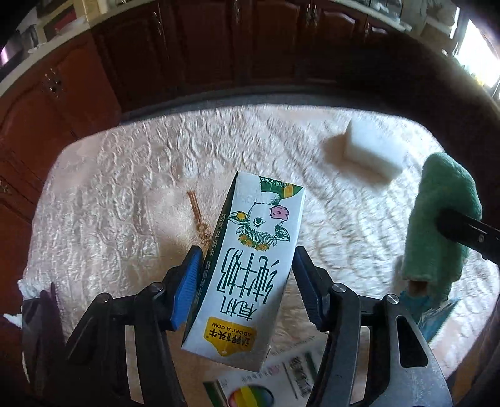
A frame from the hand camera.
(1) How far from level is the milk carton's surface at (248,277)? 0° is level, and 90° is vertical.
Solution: 7°
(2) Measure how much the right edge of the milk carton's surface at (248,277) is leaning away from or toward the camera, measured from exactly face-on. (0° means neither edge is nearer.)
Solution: away from the camera by 1°
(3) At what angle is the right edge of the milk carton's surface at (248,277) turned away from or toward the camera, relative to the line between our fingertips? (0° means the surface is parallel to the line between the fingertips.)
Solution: 0°
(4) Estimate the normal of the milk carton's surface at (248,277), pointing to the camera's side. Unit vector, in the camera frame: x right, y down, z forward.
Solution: (0.03, -0.34, -0.94)
